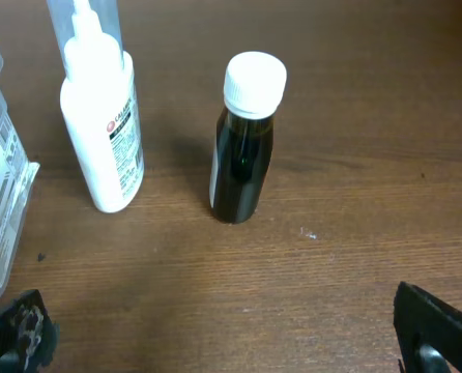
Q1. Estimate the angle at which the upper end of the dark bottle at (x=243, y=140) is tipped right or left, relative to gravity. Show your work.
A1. Ends: upper (x=261, y=52); lower (x=227, y=222)
Axis, lower to upper (right, down, forward): (0.14, -0.72, -0.68)
Up: (0.11, -0.60, -0.79)
Result: 0 degrees

